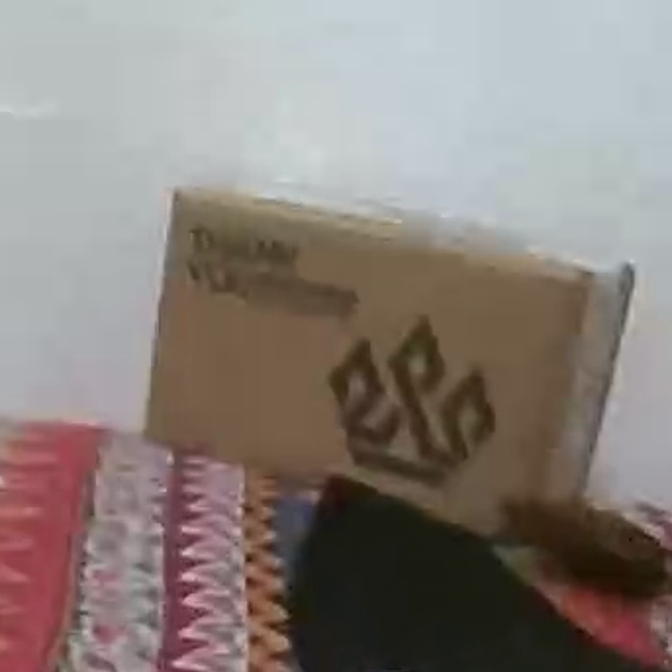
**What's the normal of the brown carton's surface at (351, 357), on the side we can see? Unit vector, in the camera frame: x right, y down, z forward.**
[-0.37, 0.08, -0.93]

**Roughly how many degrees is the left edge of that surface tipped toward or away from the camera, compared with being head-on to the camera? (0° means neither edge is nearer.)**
away by 21 degrees

